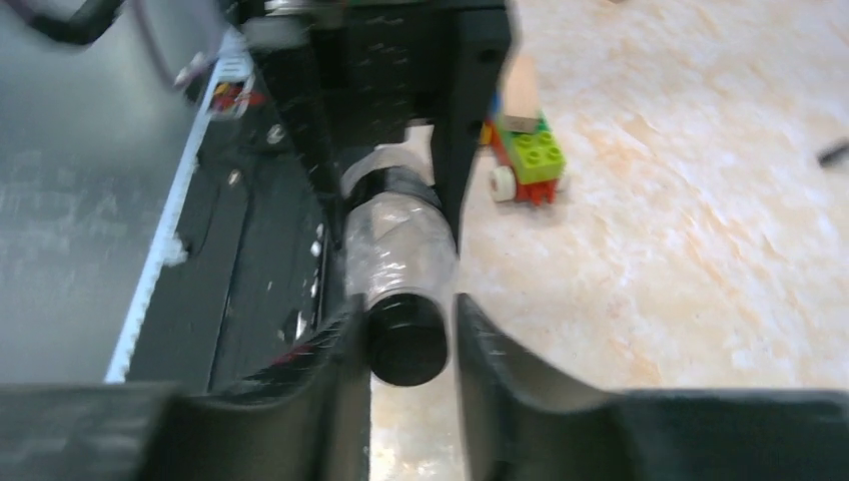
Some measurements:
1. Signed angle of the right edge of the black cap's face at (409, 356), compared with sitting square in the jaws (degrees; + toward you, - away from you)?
-8
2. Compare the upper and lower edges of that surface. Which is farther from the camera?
The lower edge.
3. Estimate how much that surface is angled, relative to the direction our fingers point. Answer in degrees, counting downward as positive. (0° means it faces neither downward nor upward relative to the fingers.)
-23
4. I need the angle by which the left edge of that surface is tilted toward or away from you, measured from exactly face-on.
9 degrees toward me.
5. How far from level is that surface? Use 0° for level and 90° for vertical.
59 degrees.
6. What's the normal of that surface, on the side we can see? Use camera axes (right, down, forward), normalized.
x=0.15, y=0.44, z=-0.89
